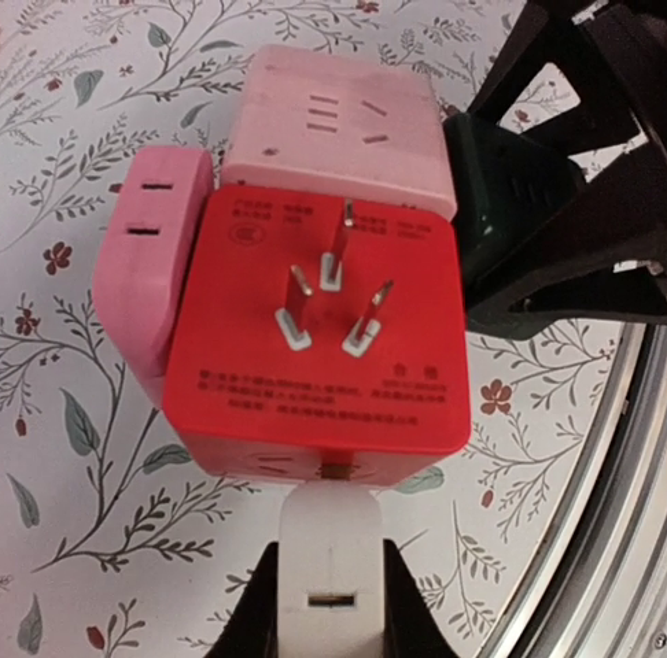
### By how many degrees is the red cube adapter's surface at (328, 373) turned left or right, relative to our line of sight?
11° right

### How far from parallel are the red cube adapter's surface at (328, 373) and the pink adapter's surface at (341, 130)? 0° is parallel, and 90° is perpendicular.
1°

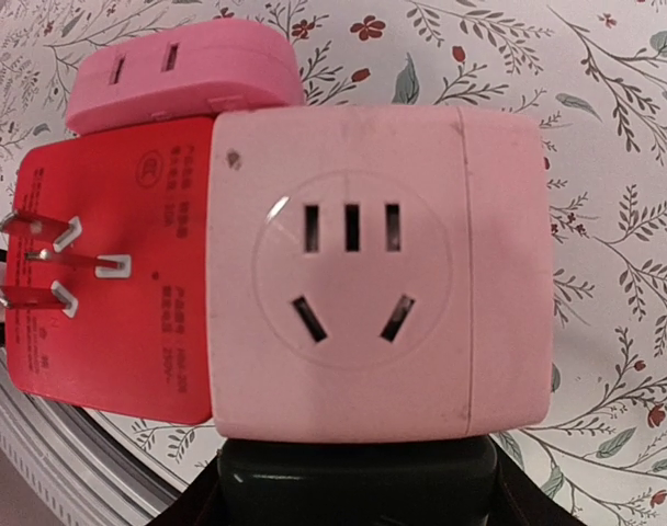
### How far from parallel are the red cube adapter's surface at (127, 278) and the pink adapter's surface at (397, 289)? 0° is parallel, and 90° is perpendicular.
2°

